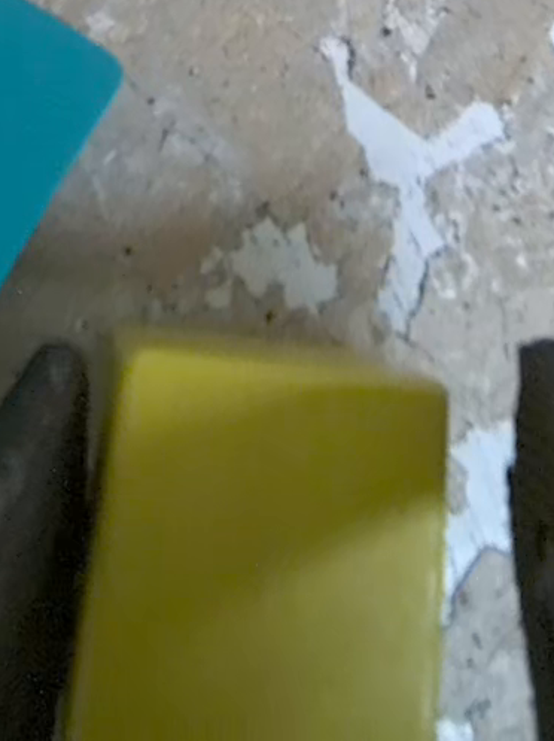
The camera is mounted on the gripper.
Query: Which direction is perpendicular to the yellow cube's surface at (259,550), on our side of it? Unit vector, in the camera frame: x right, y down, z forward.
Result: x=0.10, y=0.13, z=-0.99
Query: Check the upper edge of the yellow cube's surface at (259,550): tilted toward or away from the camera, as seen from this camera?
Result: toward
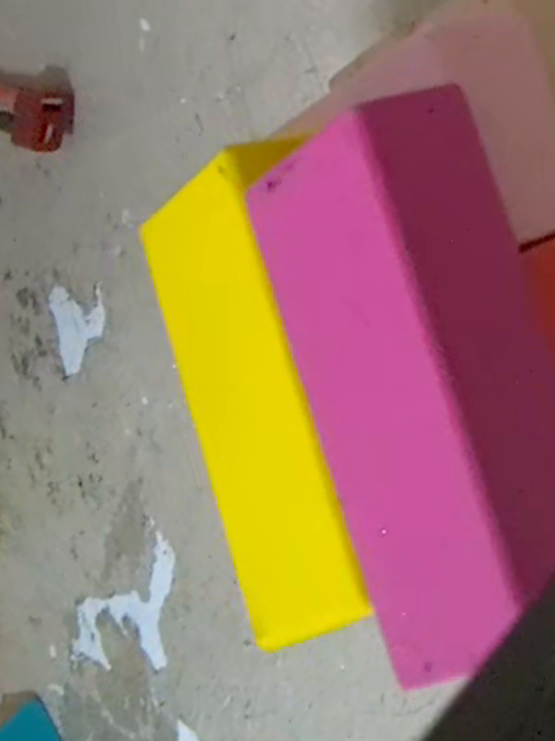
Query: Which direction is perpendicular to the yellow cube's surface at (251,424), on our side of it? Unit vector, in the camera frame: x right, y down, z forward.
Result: x=-0.86, y=0.29, z=-0.43
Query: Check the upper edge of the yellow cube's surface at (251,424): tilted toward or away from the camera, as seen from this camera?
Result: toward
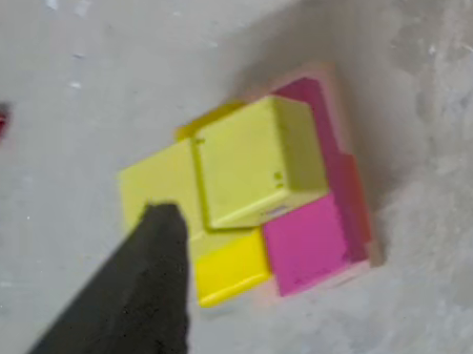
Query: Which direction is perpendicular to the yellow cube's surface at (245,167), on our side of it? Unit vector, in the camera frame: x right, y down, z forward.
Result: x=-0.54, y=-0.04, z=-0.84
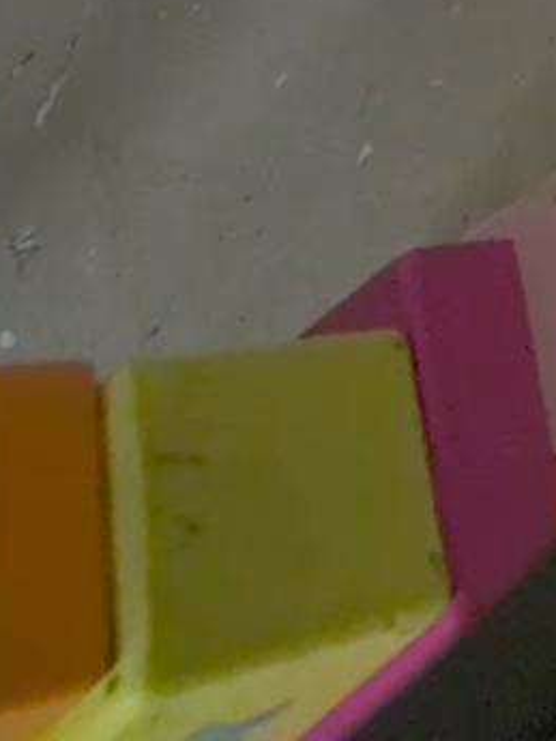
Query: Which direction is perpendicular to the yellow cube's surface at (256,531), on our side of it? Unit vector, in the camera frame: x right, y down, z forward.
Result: x=0.51, y=-0.37, z=-0.78
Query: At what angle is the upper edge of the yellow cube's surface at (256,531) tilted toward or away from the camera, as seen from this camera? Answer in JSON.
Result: {"direction": "away", "degrees": 23}
